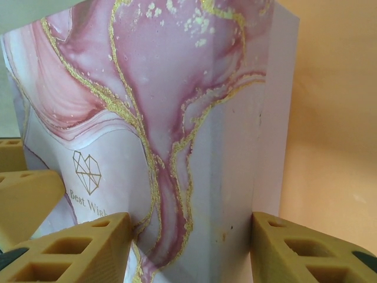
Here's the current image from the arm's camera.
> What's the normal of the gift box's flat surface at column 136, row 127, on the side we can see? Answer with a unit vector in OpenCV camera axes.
x=-0.60, y=0.24, z=-0.77
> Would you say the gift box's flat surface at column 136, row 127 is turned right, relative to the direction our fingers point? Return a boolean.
false
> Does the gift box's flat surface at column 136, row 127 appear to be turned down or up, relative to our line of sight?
down
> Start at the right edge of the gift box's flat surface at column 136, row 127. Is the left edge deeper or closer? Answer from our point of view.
deeper
